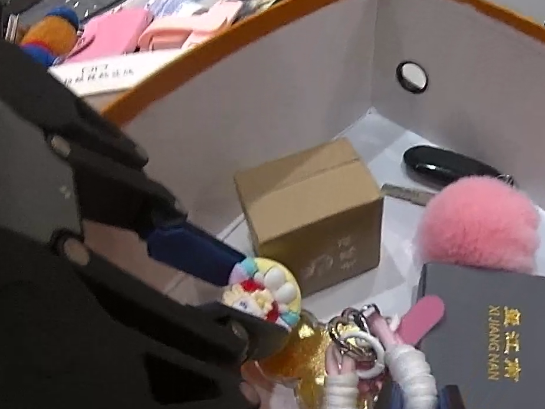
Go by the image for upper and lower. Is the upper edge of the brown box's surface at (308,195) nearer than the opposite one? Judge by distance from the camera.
no
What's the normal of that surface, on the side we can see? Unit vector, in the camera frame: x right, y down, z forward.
x=-0.17, y=-0.60, z=-0.78
